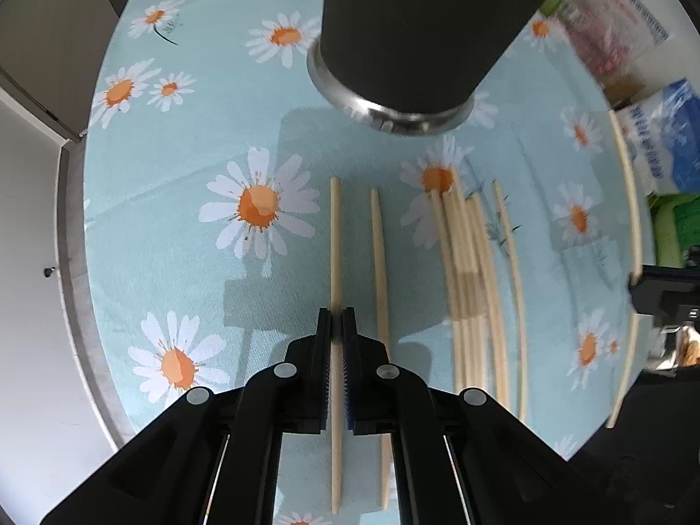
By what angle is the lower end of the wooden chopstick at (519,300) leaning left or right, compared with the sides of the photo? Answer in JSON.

{"direction": "right", "degrees": 6}

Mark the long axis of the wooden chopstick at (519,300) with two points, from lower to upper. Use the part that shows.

(521,423) and (494,180)

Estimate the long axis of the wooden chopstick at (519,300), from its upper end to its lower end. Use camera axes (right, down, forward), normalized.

x=0.15, y=0.98, z=-0.09

